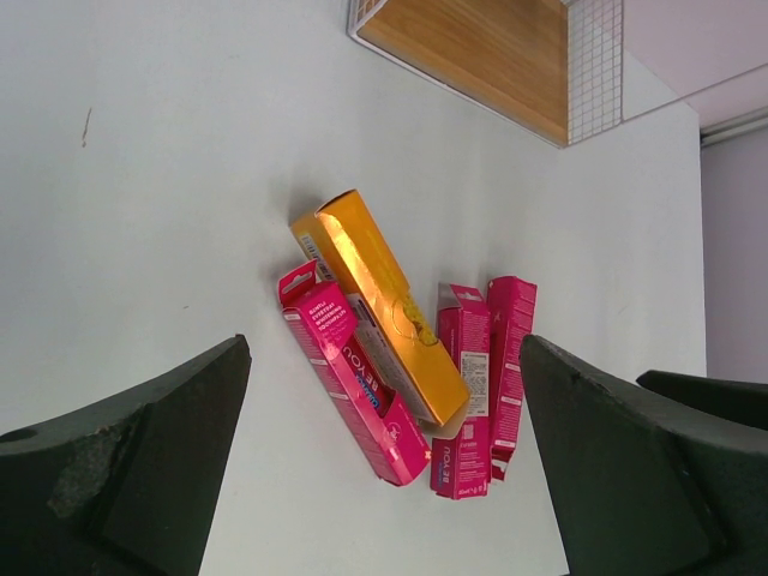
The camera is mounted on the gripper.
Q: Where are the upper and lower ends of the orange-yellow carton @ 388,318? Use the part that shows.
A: 321,204 and 457,435
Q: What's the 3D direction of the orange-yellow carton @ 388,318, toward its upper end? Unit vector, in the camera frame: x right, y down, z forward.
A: x=-0.49, y=-0.84, z=-0.22
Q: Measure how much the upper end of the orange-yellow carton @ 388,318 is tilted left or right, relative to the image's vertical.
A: left by 31°
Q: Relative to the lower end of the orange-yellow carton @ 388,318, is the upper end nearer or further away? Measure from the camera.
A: nearer
